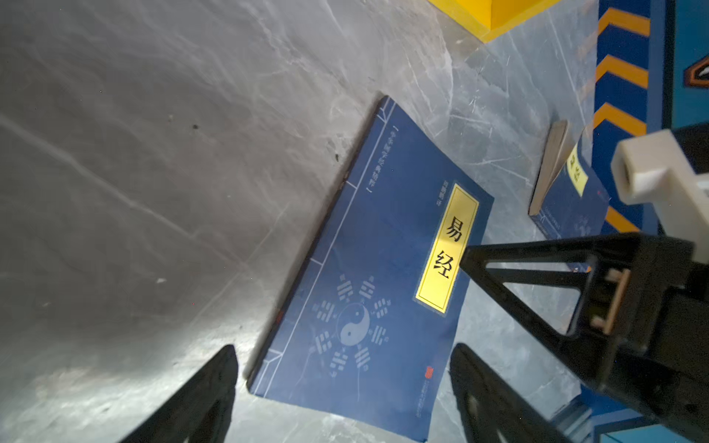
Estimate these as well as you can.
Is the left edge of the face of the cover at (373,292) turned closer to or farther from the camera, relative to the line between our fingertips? closer
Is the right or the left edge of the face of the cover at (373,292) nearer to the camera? left
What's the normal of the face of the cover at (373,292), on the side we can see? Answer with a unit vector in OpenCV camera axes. (0.48, -0.01, -0.88)
